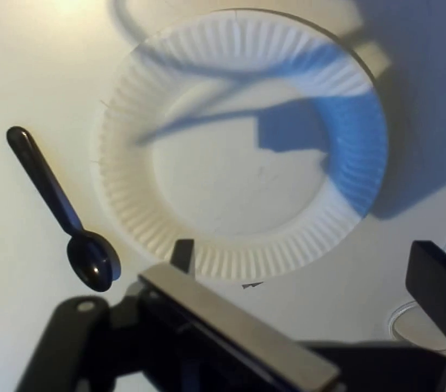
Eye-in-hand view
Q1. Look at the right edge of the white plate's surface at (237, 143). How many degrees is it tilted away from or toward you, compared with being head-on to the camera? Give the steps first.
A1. Normal (right, down, forward): x=0.03, y=0.51, z=-0.86
Result: Away by 4°

